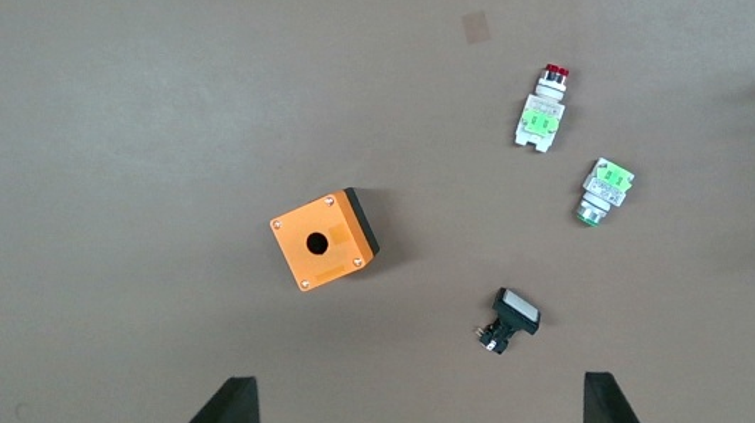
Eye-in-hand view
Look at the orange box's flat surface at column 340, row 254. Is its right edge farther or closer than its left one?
closer
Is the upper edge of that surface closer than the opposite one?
yep
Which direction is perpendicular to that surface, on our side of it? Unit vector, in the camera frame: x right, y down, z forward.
x=-0.22, y=0.16, z=-0.96
